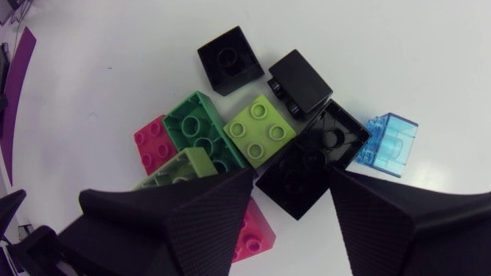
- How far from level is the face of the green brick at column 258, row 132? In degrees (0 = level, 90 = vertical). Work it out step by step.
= Normal (right, down, forward): x=-0.24, y=-0.05, z=-0.97
Up: x=-0.27, y=-0.03, z=-0.96
Result: 2°.
